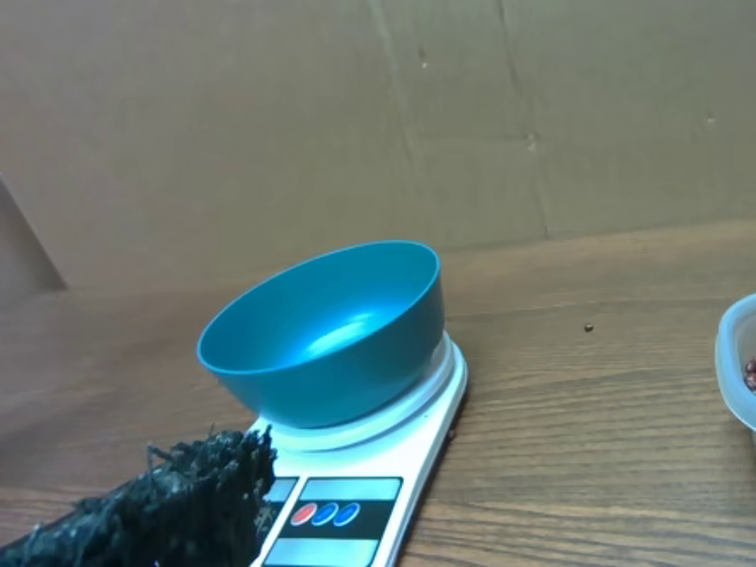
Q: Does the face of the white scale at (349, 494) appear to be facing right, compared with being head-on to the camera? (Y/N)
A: N
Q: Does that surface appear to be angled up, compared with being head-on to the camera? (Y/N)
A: Y
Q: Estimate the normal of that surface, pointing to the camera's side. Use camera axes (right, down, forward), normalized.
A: x=-0.34, y=-0.82, z=-0.47
